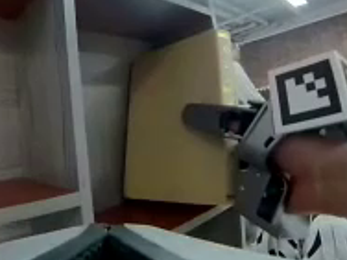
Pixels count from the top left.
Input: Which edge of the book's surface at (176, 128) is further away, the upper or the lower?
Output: Upper
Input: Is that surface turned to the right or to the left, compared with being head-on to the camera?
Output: Left
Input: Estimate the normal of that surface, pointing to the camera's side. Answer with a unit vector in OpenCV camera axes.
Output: x=-0.59, y=-0.15, z=-0.79
